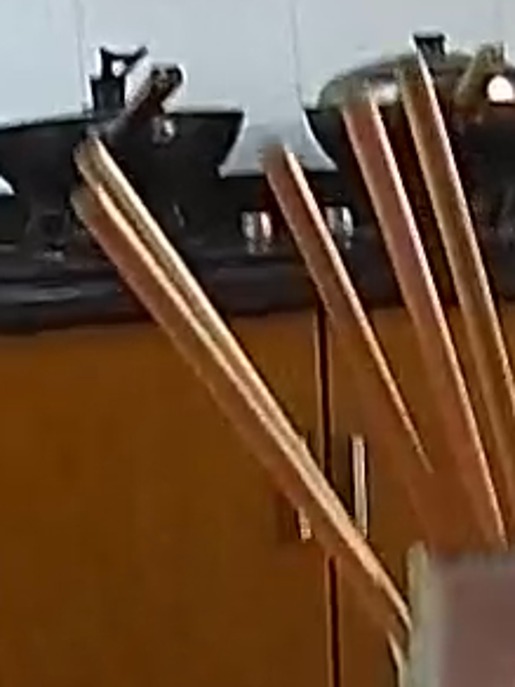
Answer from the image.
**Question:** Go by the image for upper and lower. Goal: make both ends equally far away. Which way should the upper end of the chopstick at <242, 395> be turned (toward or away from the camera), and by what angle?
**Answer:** Turn it 26° away from the camera

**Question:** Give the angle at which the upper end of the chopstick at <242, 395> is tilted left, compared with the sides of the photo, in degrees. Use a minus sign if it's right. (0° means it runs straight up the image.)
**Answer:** 35

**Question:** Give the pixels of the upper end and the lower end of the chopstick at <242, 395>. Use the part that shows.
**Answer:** <68, 154> and <410, 640>

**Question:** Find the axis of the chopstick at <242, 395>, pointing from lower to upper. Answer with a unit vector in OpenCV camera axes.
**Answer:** (-0.51, -0.76, -0.40)

